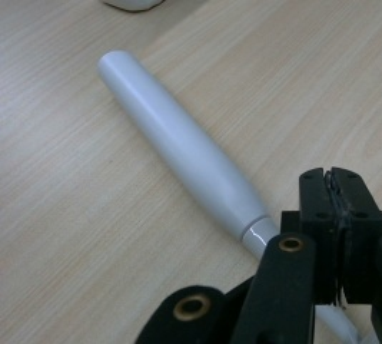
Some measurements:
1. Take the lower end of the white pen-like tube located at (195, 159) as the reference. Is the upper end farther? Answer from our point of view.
Yes.
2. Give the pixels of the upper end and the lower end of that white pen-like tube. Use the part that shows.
(104, 55) and (272, 245)
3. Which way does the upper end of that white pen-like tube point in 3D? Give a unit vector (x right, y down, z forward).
[-0.51, -0.63, 0.59]
